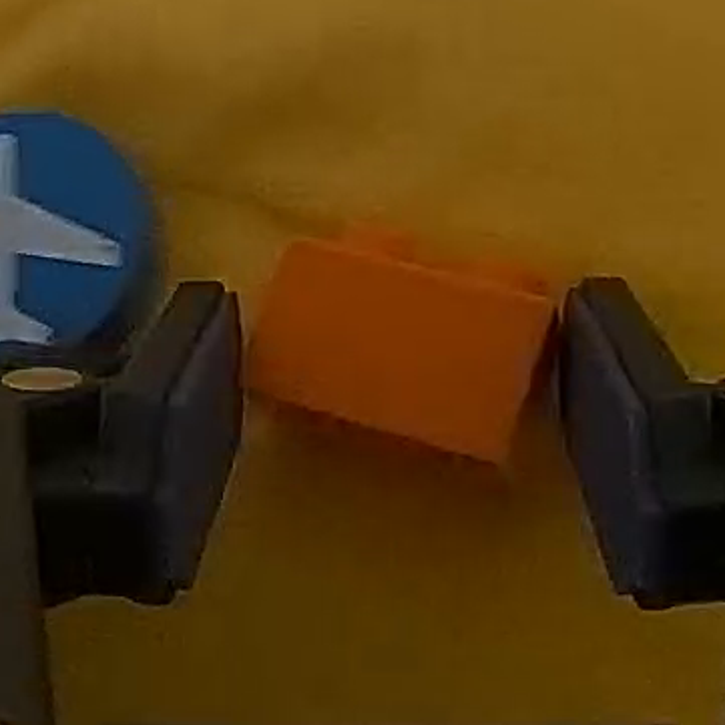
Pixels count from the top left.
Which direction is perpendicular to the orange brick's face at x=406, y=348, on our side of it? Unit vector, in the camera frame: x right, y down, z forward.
x=-0.11, y=-0.34, z=-0.94

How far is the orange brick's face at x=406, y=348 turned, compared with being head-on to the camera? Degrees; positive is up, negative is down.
20

